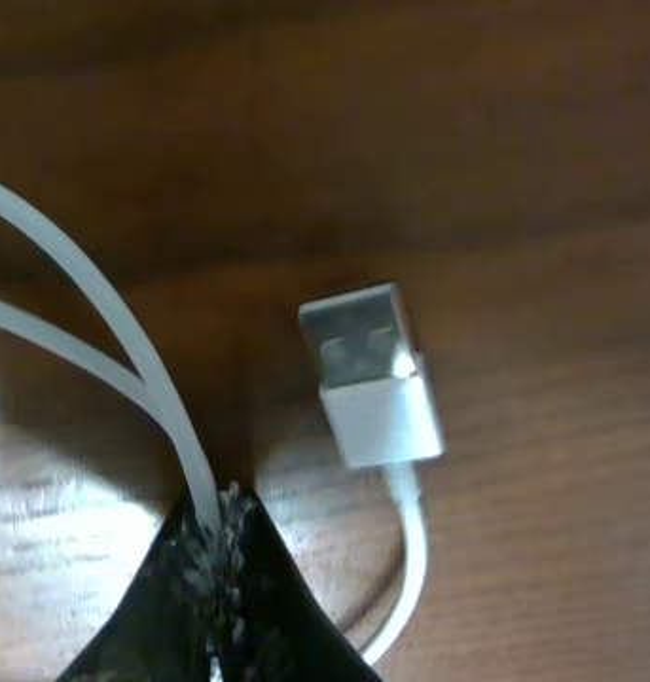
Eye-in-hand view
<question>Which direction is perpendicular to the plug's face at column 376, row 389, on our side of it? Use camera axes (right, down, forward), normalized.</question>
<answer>x=0.10, y=0.42, z=-0.90</answer>
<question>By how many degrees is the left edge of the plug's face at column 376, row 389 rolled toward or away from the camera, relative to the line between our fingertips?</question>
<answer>away from the camera by 4°</answer>
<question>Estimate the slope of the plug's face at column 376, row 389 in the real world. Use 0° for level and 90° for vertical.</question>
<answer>7°</answer>
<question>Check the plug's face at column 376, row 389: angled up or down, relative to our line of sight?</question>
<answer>down</answer>
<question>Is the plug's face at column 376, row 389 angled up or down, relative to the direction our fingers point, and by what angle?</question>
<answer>0°</answer>
